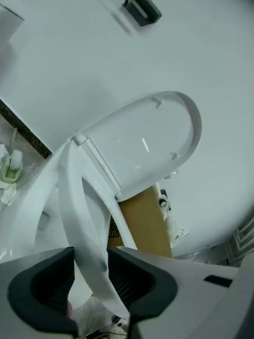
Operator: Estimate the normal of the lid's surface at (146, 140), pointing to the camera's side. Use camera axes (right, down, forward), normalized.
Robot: x=0.25, y=0.43, z=-0.87
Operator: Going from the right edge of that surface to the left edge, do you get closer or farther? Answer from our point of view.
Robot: closer
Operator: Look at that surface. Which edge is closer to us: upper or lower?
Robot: upper
